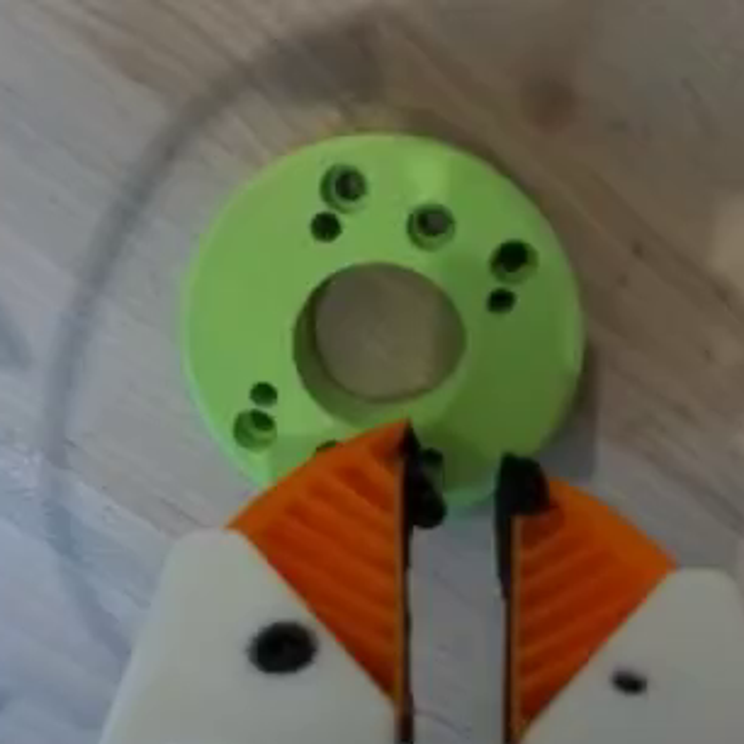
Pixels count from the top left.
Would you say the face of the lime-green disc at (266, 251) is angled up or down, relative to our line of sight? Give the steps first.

Normal (right, down, forward): [-0.09, 0.30, -0.95]
Result: Down.

